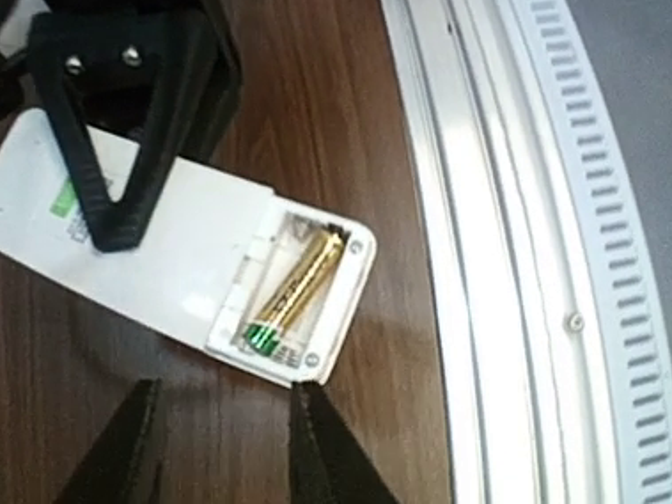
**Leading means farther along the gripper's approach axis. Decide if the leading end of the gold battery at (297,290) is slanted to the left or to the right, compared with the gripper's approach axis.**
To the right.

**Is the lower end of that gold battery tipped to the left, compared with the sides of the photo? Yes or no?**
Yes.

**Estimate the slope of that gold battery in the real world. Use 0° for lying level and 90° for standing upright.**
1 degree.

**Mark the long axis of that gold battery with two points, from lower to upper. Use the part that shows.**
(253,348) and (339,231)

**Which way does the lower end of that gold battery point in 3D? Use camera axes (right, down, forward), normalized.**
x=-0.56, y=0.81, z=-0.20

